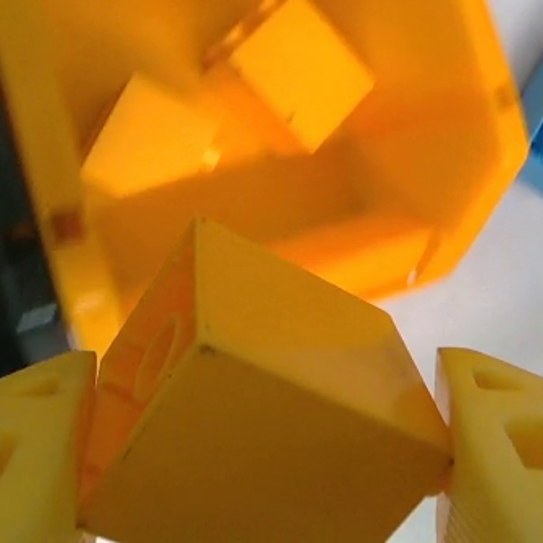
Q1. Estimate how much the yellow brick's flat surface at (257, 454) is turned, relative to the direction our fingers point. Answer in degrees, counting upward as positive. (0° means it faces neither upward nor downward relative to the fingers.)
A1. 3

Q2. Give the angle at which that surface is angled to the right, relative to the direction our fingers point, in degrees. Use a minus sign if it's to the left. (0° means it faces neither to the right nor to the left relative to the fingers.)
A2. 6

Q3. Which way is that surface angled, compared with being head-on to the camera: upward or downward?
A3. Downward.

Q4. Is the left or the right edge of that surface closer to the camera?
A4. The left edge.

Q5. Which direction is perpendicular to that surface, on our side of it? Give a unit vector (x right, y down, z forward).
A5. (0.11, 0.54, -0.83)

